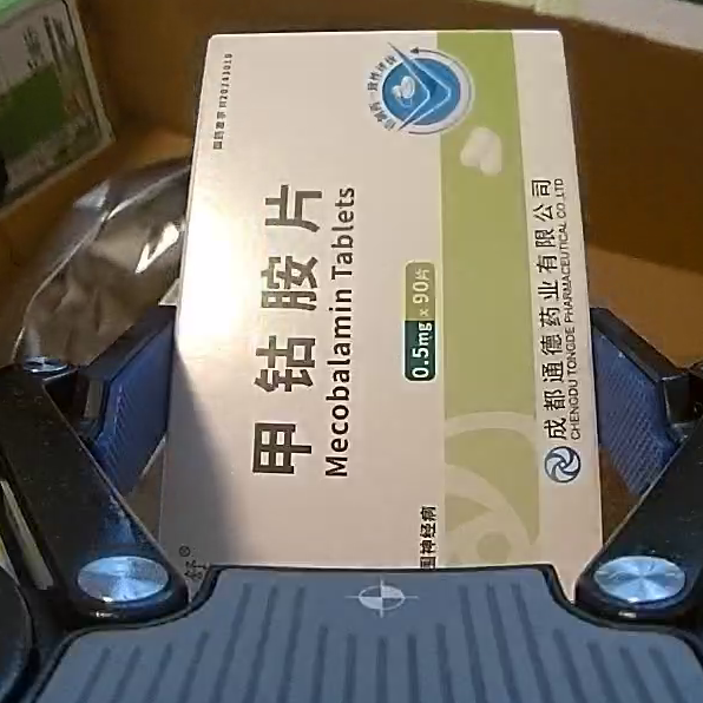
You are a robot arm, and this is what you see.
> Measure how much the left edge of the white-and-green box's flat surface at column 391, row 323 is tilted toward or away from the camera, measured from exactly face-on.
2° away from the camera
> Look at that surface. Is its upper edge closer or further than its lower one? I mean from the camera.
Further
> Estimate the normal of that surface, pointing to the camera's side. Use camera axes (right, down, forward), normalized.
[-0.08, -0.25, -0.96]
